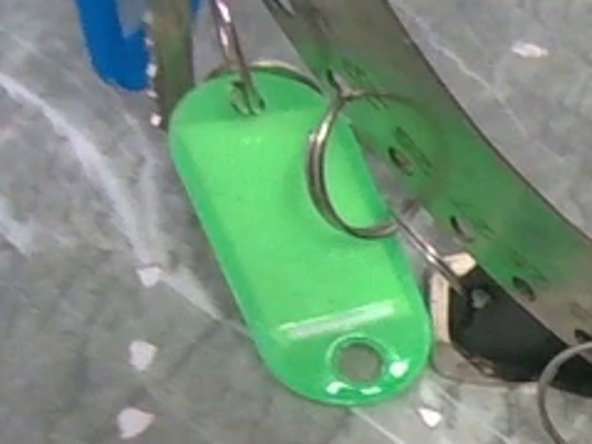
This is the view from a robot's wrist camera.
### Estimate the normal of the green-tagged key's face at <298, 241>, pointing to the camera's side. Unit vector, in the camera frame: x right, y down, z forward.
x=-0.15, y=-0.10, z=-0.98

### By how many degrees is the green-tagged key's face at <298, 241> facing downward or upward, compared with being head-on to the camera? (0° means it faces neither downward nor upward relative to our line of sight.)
5° up

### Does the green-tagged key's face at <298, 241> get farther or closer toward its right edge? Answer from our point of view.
closer

